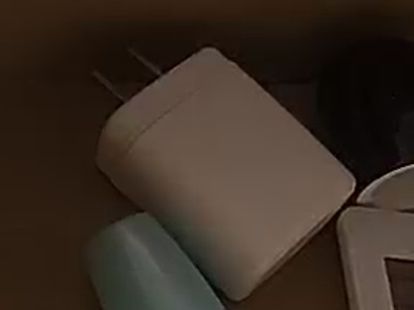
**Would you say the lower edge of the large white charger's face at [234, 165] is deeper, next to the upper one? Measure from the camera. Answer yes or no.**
no

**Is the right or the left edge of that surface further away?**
right

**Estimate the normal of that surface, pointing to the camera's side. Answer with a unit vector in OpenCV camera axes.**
(0.23, -0.45, -0.87)

